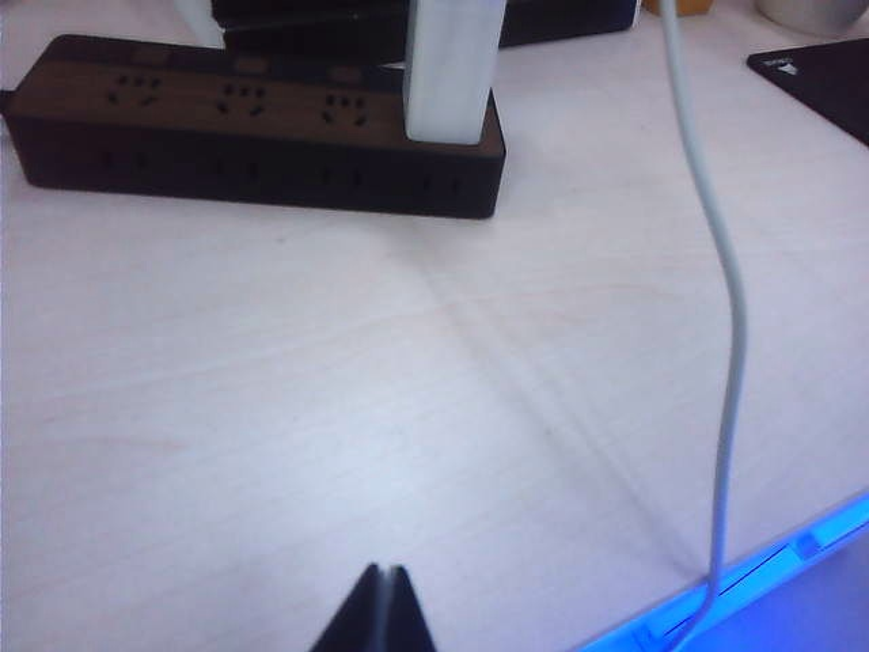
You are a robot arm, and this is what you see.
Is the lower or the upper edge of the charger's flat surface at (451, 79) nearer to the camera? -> Upper.
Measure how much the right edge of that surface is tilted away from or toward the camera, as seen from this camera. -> Away by 3 degrees.
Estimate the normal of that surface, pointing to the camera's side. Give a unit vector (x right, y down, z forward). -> (0.04, 0.74, -0.67)
